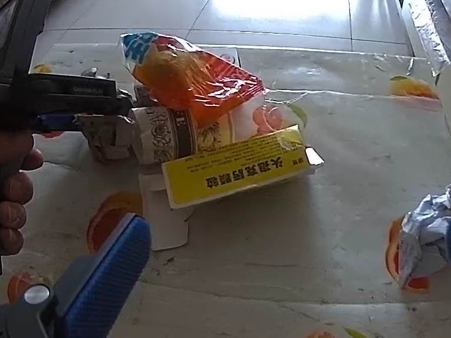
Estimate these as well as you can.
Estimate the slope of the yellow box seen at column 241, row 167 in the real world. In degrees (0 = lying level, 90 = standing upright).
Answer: 4 deg.
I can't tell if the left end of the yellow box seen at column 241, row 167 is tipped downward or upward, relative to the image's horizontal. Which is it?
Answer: Down.
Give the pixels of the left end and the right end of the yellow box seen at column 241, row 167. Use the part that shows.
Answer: column 165, row 189 and column 317, row 143
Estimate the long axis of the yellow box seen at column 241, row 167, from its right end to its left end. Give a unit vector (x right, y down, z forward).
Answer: x=-0.96, y=0.29, z=0.02
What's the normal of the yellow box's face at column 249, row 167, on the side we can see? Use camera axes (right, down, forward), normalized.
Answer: x=-0.15, y=-0.39, z=-0.91
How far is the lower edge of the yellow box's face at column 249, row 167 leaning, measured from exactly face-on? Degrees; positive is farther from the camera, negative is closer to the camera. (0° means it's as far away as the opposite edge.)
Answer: -23
